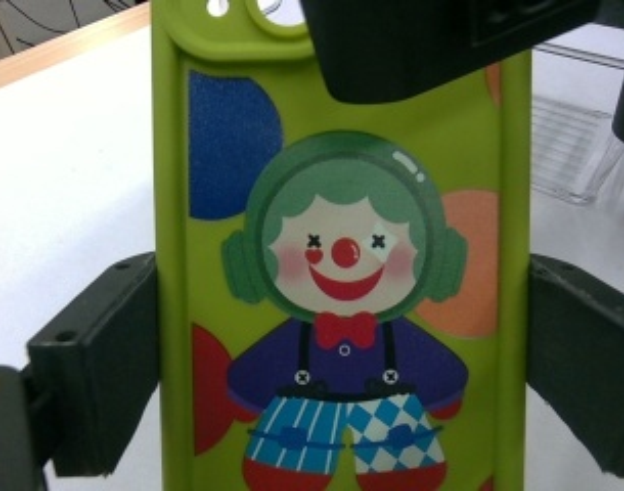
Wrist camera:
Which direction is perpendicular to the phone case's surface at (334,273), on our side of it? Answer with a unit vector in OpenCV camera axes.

(0.02, 0.07, -1.00)

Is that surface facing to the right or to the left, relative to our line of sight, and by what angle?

4 degrees right.

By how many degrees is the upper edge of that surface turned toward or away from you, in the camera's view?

7 degrees toward.

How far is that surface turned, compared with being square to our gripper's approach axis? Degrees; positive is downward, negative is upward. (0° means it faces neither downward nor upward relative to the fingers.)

-14

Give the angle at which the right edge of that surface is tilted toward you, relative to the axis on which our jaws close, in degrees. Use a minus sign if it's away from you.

1

